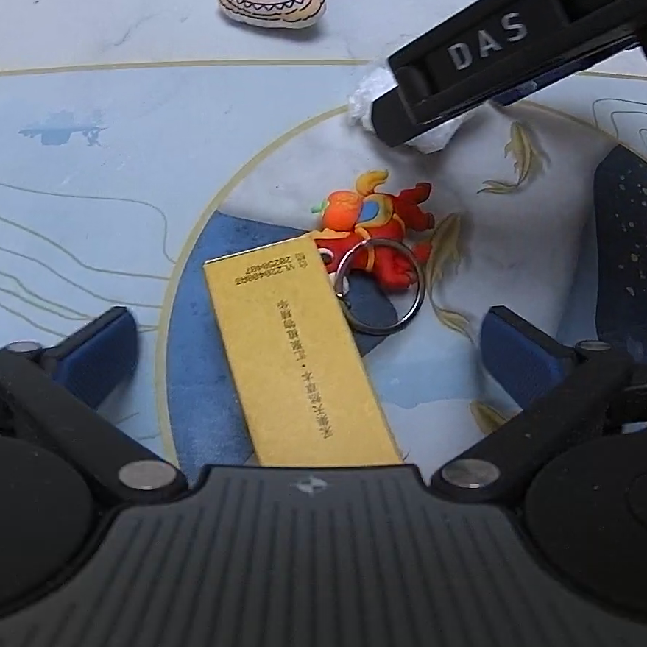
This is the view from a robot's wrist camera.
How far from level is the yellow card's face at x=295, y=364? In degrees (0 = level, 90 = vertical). 5°
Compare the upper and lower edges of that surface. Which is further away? the upper edge
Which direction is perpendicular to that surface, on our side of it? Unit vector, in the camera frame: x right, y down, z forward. x=0.05, y=-0.40, z=-0.92
